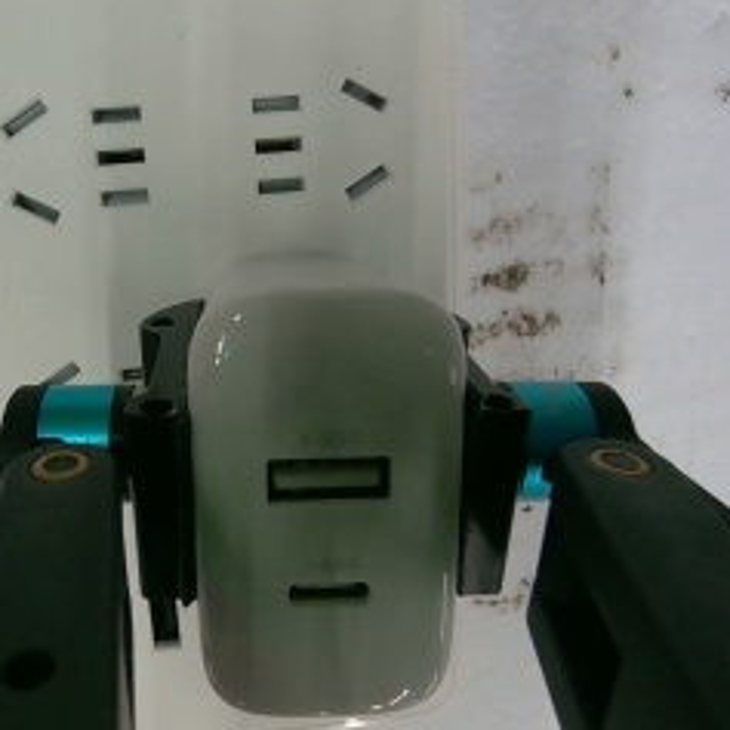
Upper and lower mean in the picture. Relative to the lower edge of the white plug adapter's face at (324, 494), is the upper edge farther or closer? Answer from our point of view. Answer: Closer.
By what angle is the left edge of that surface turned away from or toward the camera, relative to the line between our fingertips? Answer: Away from the camera by 1 deg.
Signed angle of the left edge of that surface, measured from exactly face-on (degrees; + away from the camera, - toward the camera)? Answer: -7
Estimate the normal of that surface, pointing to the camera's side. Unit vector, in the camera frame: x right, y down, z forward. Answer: x=0.18, y=0.14, z=-0.97
